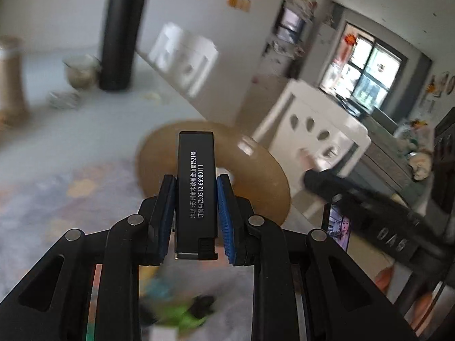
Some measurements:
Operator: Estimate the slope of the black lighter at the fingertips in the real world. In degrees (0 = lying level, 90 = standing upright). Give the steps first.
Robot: Ends: upper (196, 131); lower (195, 260)
Axis, lower to upper (right, down, forward): [-0.08, -0.90, 0.44]
Up: [0.36, -0.67, -0.65]
Result: 17 degrees
